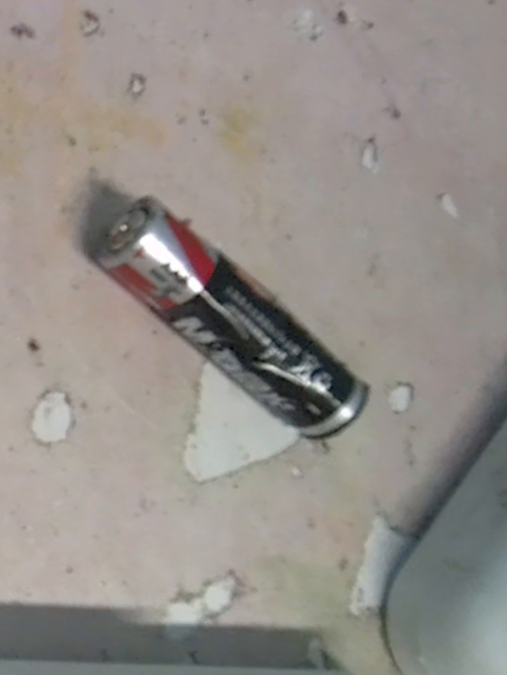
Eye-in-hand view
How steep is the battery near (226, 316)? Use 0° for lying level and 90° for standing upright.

1°

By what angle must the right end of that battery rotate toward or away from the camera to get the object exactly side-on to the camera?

Turn it 32° toward the camera

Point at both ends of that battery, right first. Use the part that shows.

(346, 425) and (116, 216)

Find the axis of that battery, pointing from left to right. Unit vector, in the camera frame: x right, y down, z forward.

x=0.60, y=0.59, z=0.54

